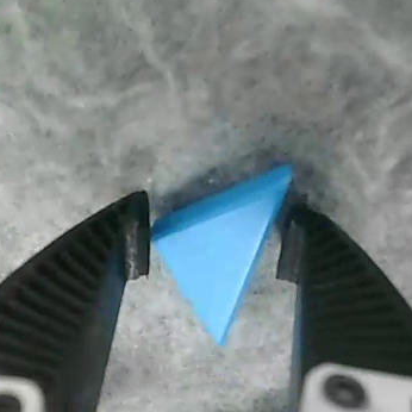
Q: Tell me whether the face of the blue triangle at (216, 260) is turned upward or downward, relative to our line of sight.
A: Down
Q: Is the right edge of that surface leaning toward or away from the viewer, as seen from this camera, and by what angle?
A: 5 degrees toward
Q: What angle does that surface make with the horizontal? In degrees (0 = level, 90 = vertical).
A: 1 degree
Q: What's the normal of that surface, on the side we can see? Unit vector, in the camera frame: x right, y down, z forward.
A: x=-0.08, y=0.54, z=-0.84
